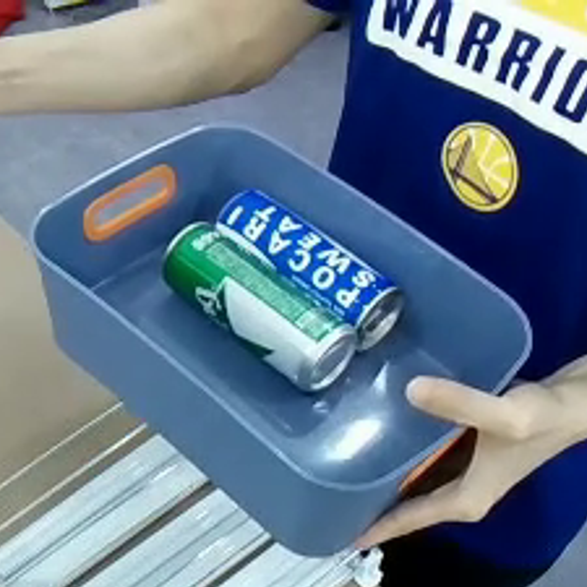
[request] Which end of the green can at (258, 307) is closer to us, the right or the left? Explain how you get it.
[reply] Ends: right (342, 372); left (173, 244)
Axis, left to right (right, down, forward): [0.73, 0.55, -0.41]
Result: right
